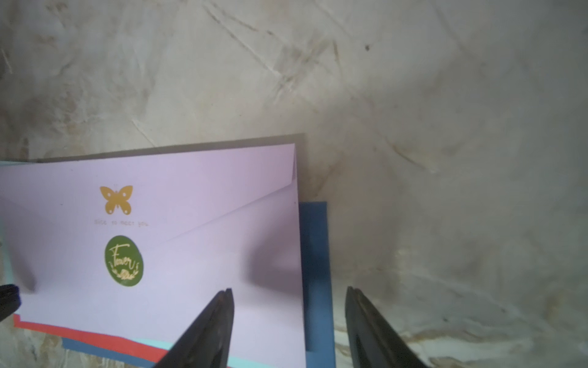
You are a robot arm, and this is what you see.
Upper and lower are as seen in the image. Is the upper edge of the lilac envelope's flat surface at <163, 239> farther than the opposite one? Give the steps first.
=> Normal (right, down, forward): x=-0.21, y=0.15, z=-0.97
Result: No
